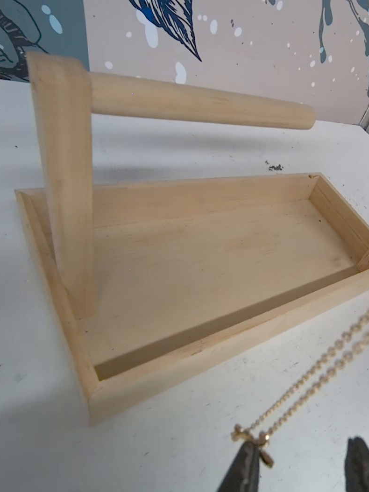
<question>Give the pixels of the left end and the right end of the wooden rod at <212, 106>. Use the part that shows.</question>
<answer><89, 91> and <315, 119></answer>
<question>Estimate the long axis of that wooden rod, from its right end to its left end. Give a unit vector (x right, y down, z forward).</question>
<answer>[-0.89, 0.19, -0.42]</answer>
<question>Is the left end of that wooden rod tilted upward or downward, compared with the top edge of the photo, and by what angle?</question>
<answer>7 degrees up</answer>
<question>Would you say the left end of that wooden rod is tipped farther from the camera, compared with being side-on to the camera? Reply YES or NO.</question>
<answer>NO</answer>
